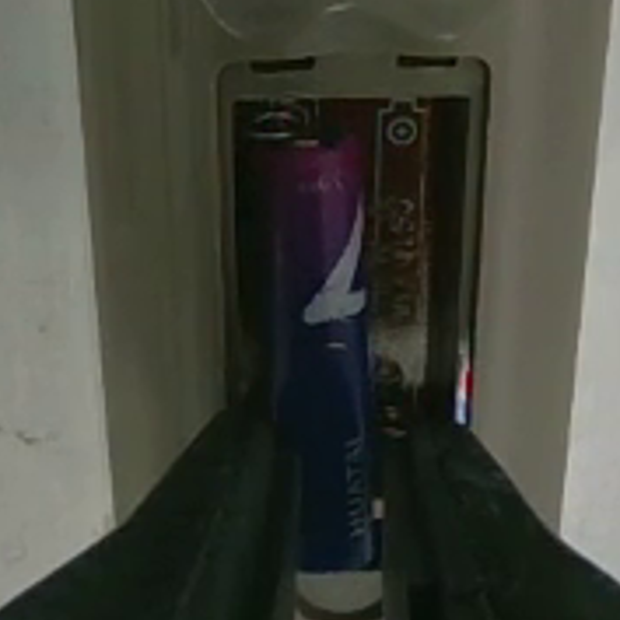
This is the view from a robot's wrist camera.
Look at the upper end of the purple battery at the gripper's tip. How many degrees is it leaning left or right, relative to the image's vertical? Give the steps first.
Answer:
Ends: upper (313, 143); lower (337, 571)
Result: Left by 3°
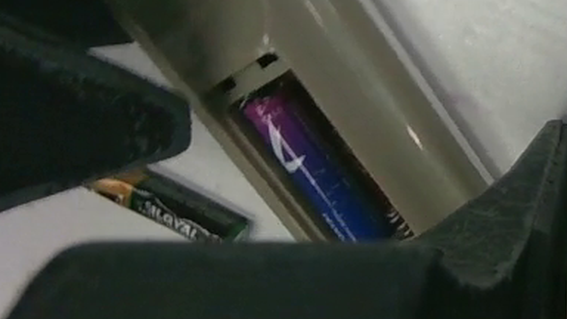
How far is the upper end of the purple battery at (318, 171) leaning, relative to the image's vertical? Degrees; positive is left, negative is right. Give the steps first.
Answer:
Ends: upper (260, 89); lower (375, 250)
Result: 35
